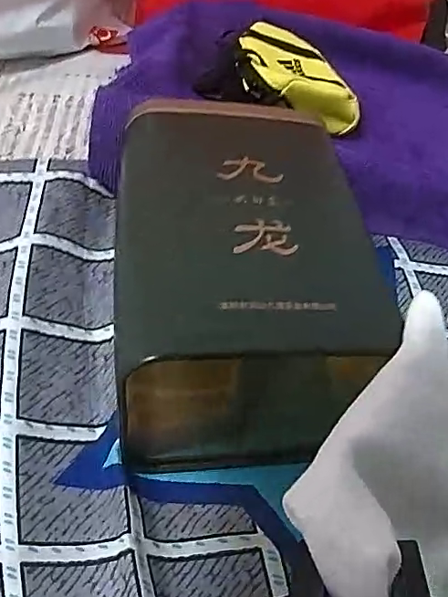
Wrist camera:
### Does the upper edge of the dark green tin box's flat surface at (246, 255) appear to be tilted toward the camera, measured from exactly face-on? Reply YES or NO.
NO

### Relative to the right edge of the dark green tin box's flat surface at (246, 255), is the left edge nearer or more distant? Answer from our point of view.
nearer

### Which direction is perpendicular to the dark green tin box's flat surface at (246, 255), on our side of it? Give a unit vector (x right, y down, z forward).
x=0.14, y=-0.66, z=-0.74

